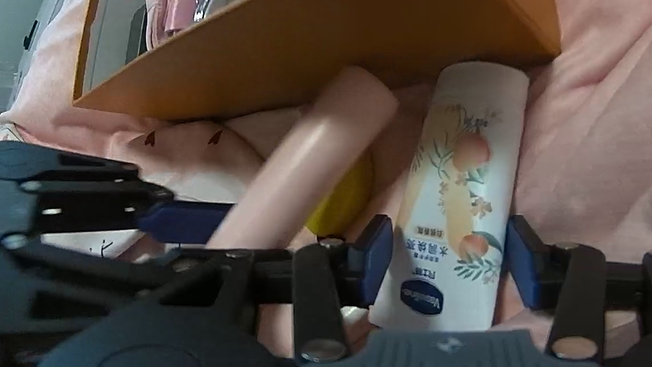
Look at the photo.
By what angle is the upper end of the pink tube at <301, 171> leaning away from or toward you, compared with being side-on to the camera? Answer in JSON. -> {"direction": "toward", "degrees": 2}
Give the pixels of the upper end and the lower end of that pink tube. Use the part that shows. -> <379, 81> and <226, 262>
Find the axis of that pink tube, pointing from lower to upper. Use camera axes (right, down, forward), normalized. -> x=0.65, y=-0.76, z=-0.01
